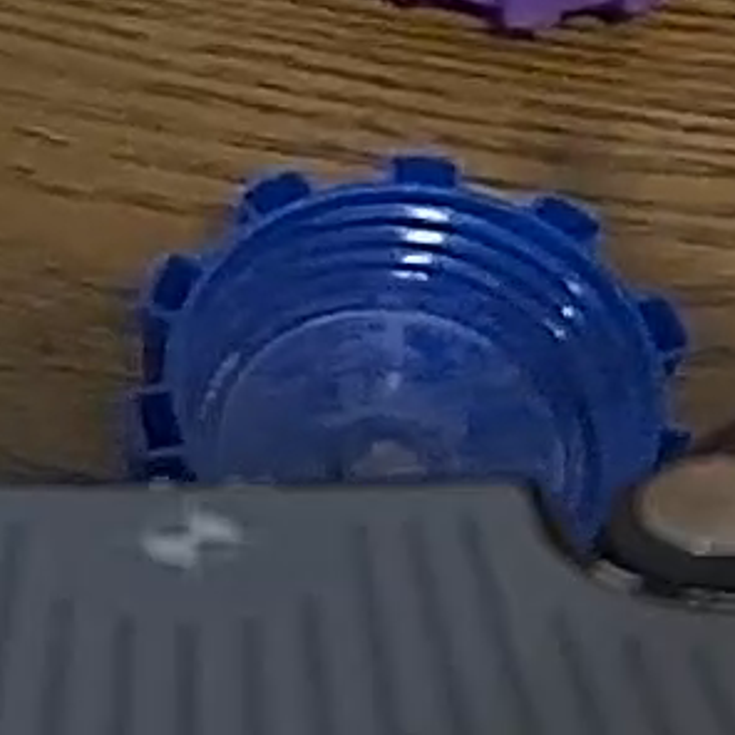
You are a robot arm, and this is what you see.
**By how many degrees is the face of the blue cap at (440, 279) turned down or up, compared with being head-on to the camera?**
24 degrees up

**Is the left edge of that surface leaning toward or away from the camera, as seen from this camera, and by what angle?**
6 degrees toward

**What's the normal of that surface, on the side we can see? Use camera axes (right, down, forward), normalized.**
(0.06, -0.35, -0.93)

